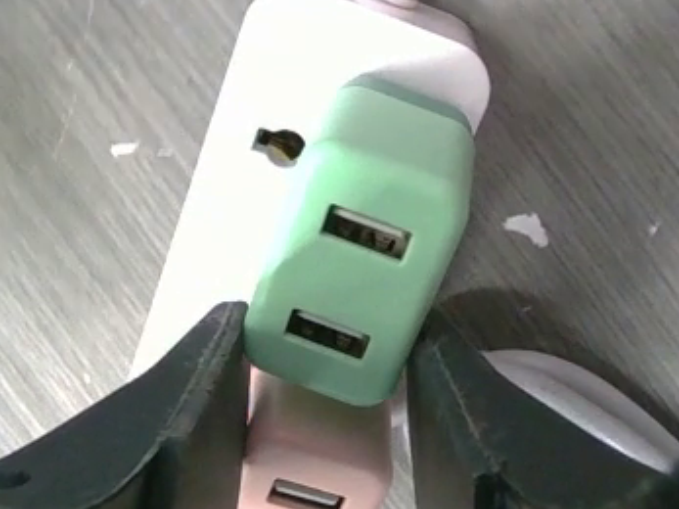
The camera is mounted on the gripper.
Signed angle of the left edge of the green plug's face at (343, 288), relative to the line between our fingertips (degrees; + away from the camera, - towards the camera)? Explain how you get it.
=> Normal (right, down, forward): x=-0.08, y=0.35, z=-0.93
Line between the fingertips: x=1.00, y=0.00, z=0.00
Result: 5
